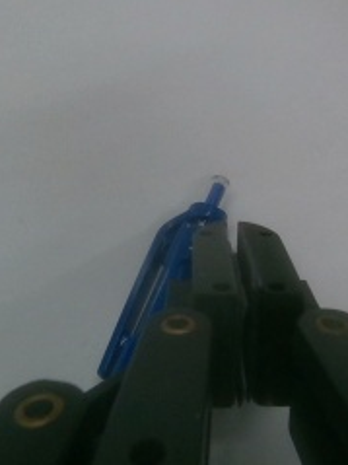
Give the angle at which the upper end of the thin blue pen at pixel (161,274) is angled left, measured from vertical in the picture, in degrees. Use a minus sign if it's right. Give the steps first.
Ends: upper (219,177); lower (99,376)
Result: -31
